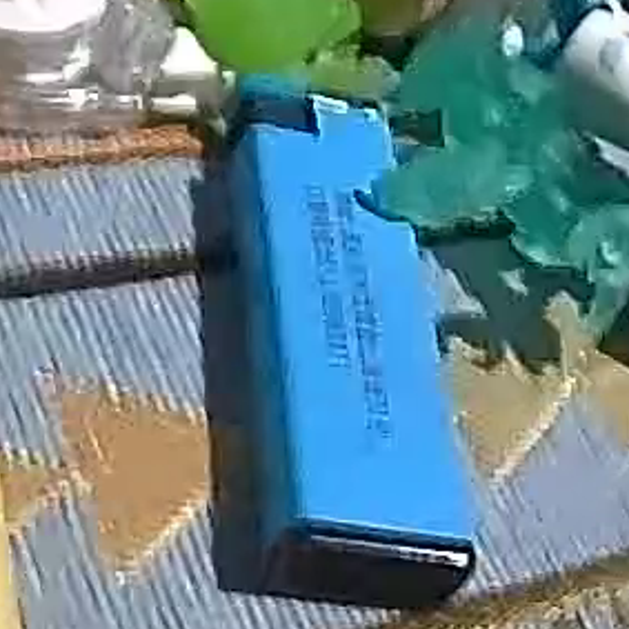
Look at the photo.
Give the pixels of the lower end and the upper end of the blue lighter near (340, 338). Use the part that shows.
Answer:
(379, 609) and (289, 70)
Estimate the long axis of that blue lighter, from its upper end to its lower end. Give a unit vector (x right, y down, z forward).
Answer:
x=0.12, y=0.75, z=-0.65
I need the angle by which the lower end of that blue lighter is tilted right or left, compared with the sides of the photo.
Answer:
right by 10°
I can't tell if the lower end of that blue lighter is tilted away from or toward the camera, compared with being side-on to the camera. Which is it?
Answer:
toward
